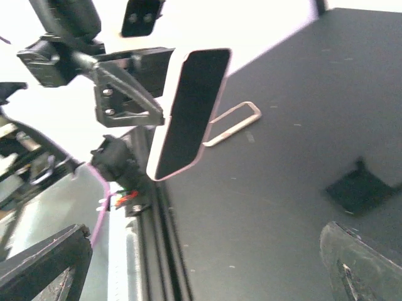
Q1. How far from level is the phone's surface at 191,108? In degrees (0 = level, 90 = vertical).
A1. 65 deg

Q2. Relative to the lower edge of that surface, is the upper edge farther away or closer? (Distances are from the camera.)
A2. Closer

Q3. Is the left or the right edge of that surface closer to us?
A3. Left

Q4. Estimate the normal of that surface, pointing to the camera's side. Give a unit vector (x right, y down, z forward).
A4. (0.69, 0.57, -0.45)

